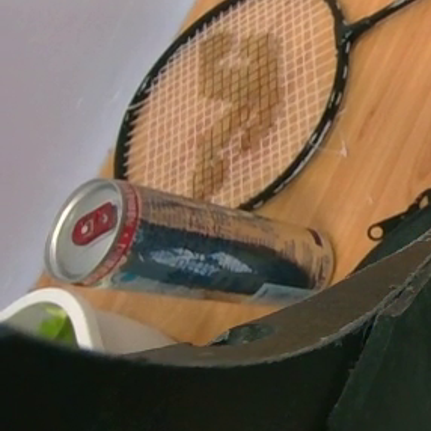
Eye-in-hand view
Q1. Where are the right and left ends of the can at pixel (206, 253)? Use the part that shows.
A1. (332, 275) and (52, 227)

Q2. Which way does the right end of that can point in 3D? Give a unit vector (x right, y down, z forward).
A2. [0.82, 0.24, 0.52]

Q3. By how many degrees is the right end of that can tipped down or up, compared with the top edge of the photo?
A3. down by 10 degrees

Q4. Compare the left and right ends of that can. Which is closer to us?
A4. left

